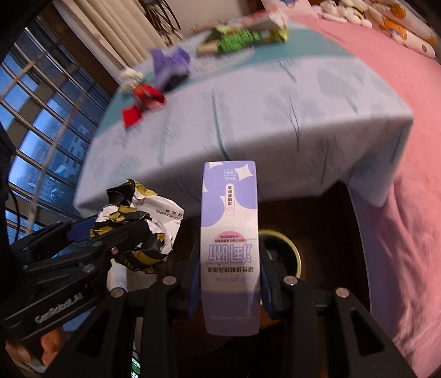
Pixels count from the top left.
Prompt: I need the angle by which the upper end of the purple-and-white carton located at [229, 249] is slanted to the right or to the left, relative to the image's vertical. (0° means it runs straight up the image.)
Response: right by 1 degree

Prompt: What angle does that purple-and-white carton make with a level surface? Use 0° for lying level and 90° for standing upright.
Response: 2 degrees

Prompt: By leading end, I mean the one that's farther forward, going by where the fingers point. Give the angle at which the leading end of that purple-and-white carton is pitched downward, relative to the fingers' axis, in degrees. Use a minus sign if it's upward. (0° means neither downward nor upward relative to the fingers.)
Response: -56

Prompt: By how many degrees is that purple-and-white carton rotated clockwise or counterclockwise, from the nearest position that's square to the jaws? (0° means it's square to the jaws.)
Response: CW by 1 degree

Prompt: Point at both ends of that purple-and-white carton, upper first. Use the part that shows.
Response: [230, 161] and [228, 336]

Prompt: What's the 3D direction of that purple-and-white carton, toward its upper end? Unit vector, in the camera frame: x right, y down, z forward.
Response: (0.03, -0.92, 0.38)

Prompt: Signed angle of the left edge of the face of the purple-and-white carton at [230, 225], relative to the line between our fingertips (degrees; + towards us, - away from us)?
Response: -7

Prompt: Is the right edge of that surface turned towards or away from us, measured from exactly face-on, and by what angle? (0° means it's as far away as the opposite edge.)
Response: towards by 7 degrees

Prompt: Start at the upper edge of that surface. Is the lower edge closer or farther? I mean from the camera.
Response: closer

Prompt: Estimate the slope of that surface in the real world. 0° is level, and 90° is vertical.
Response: 10 degrees

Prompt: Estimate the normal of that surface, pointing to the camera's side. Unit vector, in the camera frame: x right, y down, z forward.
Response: (-0.16, -0.42, -0.89)

